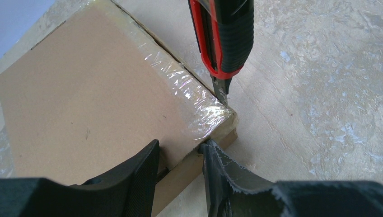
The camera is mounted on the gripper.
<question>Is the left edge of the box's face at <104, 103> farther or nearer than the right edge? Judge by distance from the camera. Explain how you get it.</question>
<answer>Normal (right, down, forward): [-0.30, -0.38, -0.88]
Result: Farther</answer>
